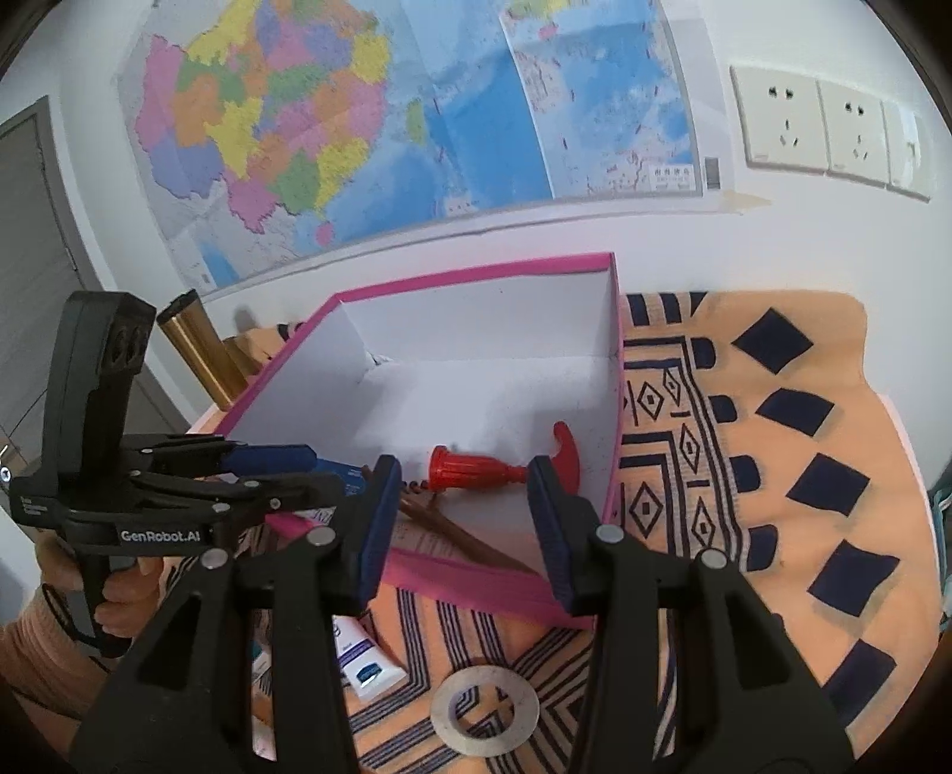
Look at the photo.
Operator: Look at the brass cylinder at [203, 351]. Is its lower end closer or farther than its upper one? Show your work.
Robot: Ends: lower [238, 400]; upper [172, 301]
Axis, upper to lower (right, down, forward): [0.22, 0.72, 0.66]
Result: Farther.
